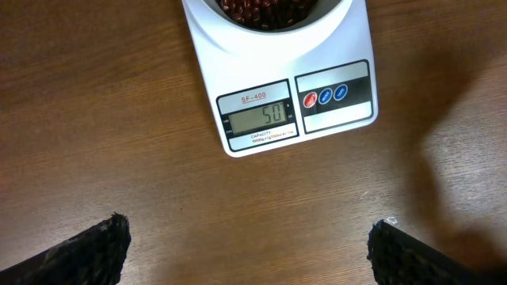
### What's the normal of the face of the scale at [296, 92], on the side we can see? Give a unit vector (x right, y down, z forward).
[0.05, 0.29, -0.96]

